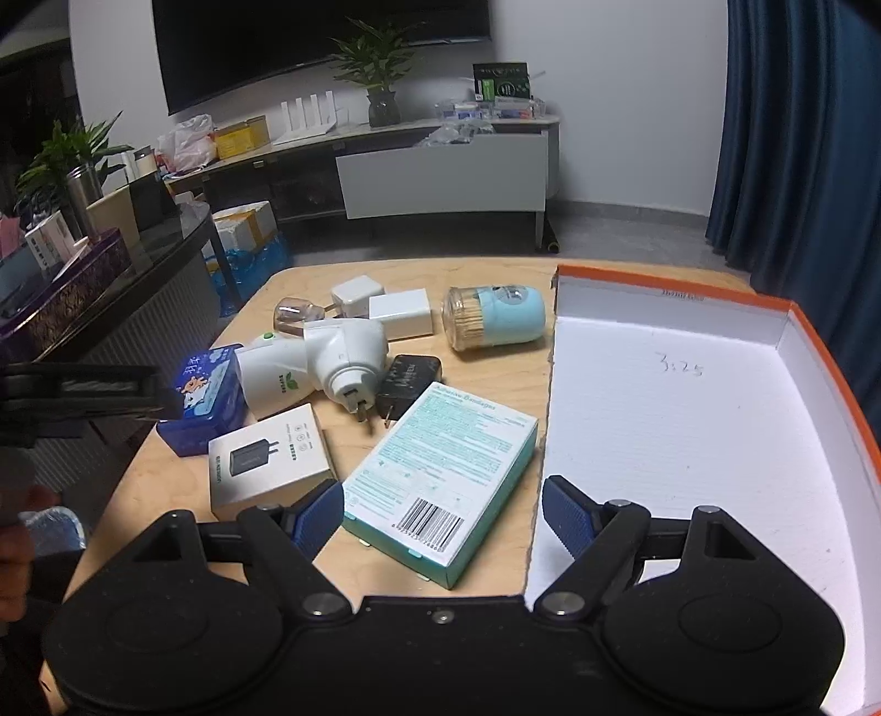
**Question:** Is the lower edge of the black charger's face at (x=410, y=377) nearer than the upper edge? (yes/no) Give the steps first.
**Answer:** Normal (right, down, forward): x=-0.10, y=-0.79, z=-0.61
Result: Yes

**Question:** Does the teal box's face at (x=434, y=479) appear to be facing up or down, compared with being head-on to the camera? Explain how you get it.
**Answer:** Normal (right, down, forward): x=-0.08, y=-0.77, z=-0.63
Result: Up

